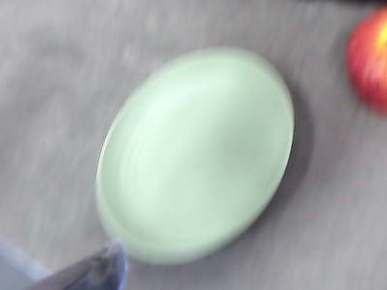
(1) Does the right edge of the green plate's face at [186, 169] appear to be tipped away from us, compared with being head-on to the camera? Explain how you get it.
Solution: Normal (right, down, forward): [-0.49, -0.44, -0.75]
Result: no
